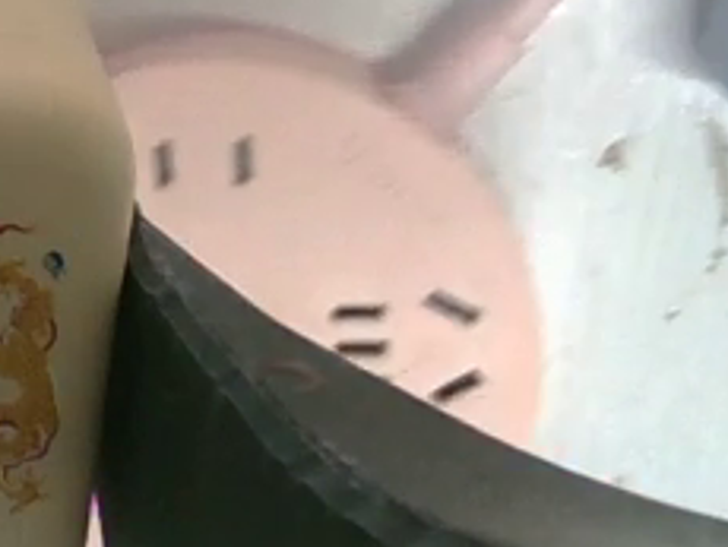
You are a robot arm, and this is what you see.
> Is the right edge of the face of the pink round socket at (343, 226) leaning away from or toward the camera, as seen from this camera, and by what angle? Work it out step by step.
Normal (right, down, forward): [0.05, 0.31, -0.95]
Result: Away from the camera by 2 deg
